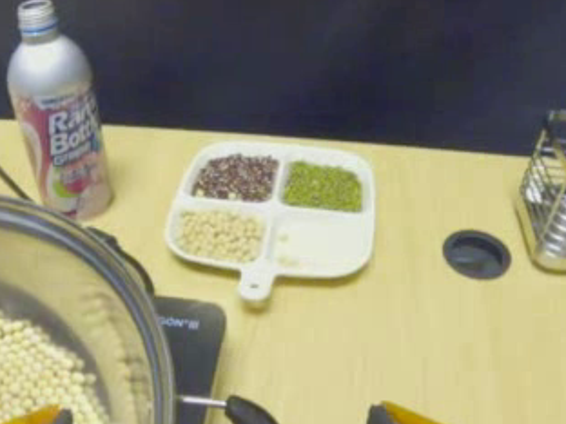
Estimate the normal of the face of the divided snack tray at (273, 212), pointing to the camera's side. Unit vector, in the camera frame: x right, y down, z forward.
[-0.02, -0.74, -0.67]

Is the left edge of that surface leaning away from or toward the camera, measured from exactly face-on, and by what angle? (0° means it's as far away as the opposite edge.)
Away from the camera by 2°

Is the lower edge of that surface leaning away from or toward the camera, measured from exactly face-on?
Toward the camera

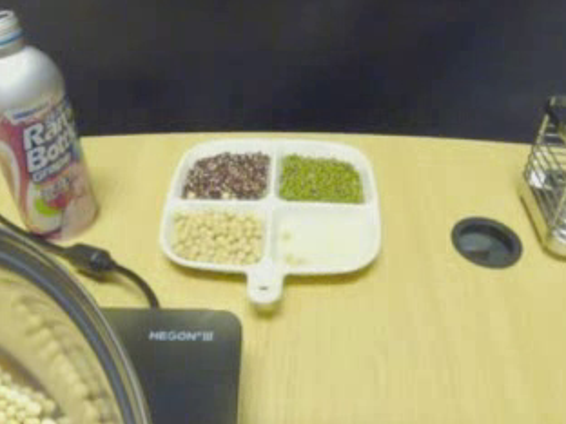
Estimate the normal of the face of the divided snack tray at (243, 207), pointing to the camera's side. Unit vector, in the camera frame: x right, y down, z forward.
[-0.05, -0.75, -0.66]

